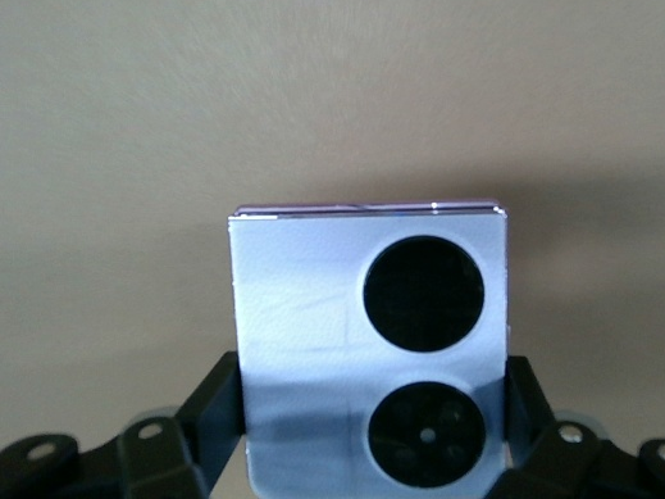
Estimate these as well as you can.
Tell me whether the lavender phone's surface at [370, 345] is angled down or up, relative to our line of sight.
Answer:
down
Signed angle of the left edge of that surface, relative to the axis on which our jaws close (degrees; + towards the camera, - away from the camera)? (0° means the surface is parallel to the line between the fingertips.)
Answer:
0
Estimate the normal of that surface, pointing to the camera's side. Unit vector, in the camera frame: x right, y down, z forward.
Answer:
x=-0.14, y=0.22, z=-0.97
